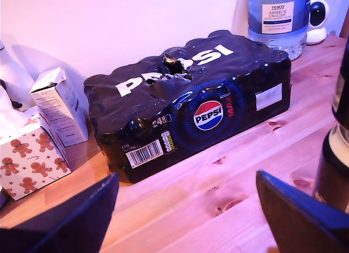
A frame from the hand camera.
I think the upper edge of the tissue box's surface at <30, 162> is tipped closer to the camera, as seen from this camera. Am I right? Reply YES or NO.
YES
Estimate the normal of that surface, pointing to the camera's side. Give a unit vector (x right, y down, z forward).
[0.48, 0.46, -0.75]
